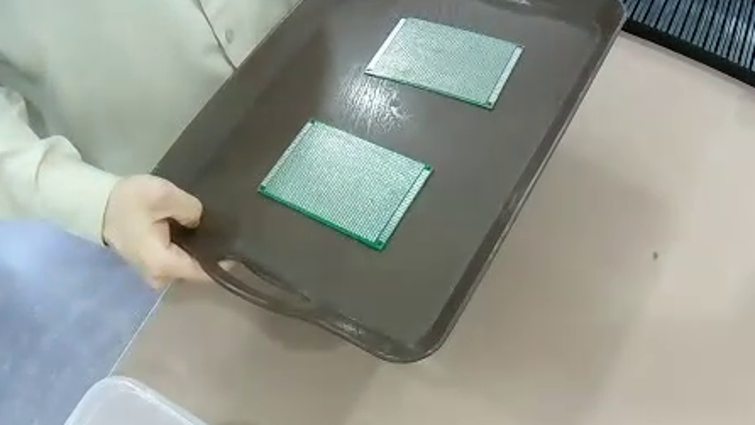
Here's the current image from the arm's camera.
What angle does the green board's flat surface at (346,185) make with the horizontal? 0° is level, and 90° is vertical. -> 4 deg
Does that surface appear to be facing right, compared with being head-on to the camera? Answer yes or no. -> no
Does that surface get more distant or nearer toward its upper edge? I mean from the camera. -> more distant
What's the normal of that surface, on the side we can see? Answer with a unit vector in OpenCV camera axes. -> (-0.18, -0.51, -0.84)
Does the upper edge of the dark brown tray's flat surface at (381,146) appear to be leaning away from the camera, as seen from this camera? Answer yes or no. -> yes
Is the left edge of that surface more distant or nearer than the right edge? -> more distant
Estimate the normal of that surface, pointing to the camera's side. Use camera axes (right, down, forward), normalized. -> (-0.20, -0.50, -0.84)
